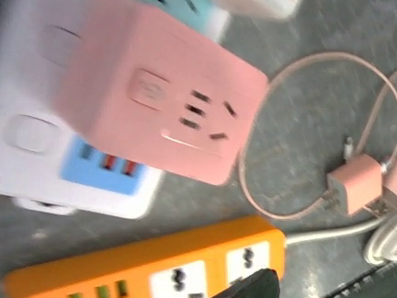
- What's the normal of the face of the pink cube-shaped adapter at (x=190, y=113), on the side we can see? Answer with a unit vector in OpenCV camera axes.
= [0.40, 0.24, -0.88]
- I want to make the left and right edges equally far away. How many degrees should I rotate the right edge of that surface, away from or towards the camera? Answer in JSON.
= {"turn": "towards", "degrees": 23}
